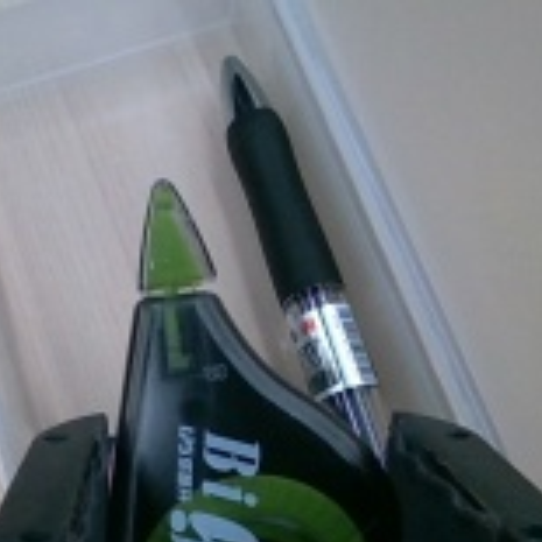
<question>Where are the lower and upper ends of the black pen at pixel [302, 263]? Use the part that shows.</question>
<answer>[372, 455] and [226, 58]</answer>
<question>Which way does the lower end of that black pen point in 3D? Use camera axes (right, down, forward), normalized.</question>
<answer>(0.31, 0.86, -0.41)</answer>
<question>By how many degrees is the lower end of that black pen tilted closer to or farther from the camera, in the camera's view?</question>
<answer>closer to the camera by 26°</answer>
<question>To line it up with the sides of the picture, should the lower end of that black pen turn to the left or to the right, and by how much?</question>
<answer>turn it to the left by 20°</answer>
